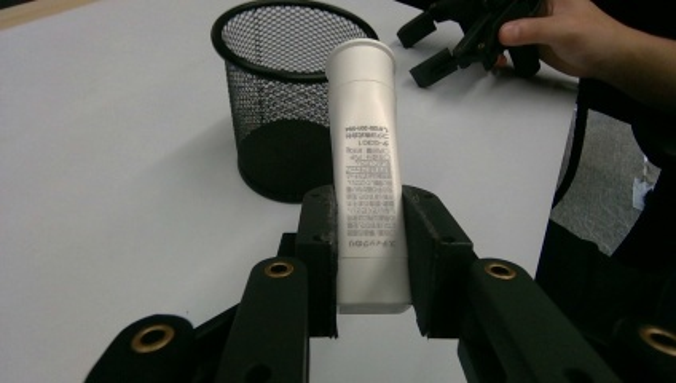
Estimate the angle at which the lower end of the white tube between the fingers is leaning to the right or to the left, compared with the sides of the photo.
5° to the right
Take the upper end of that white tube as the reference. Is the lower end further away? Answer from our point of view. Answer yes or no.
no
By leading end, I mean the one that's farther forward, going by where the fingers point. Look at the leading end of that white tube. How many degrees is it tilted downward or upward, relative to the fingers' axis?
50° upward
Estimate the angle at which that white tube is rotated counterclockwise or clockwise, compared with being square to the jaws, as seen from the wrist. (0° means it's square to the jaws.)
4° counterclockwise
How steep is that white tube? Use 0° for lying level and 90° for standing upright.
19°
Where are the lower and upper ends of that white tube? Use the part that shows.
<377, 312> and <355, 39>
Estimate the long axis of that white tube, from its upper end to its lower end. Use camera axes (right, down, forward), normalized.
[0.04, 0.93, -0.36]
